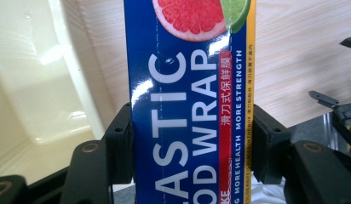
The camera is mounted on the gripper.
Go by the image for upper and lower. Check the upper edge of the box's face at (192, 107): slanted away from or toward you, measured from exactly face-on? toward me
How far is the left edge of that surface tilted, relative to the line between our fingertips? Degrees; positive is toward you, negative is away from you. 1
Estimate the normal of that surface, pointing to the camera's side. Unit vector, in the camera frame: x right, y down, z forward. [0.05, 0.12, -0.99]
